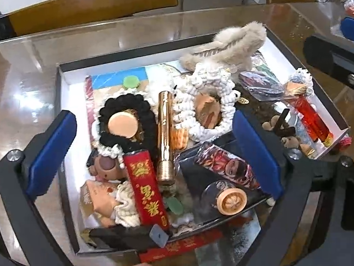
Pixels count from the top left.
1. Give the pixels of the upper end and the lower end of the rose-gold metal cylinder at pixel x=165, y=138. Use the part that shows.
x=164, y=91 and x=165, y=185
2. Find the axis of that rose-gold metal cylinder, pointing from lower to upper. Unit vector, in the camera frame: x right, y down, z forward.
[-0.05, -0.88, 0.47]
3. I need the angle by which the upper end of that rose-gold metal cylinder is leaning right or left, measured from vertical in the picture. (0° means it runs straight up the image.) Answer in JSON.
{"direction": "left", "degrees": 1}
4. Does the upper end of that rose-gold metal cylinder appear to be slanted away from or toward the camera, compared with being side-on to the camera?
away
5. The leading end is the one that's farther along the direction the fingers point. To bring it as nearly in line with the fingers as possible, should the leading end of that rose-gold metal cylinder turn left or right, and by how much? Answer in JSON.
{"turn": "left", "degrees": 1}
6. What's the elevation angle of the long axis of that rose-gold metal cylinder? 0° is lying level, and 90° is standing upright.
4 deg
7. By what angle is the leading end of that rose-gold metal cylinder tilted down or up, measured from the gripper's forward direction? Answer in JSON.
{"direction": "up", "degrees": 25}
